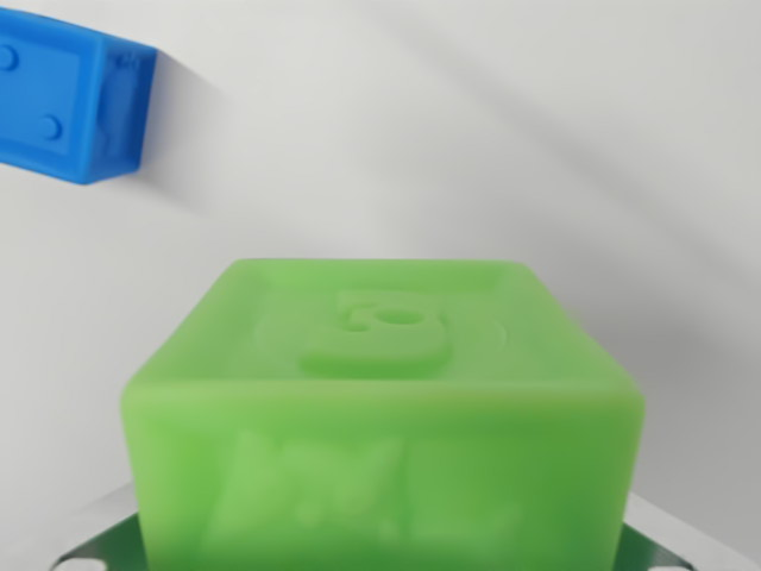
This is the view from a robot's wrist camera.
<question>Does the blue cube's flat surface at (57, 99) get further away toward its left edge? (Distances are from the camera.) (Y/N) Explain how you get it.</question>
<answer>Normal (right, down, forward): (-0.07, 0.25, -0.97)
Result: Y</answer>
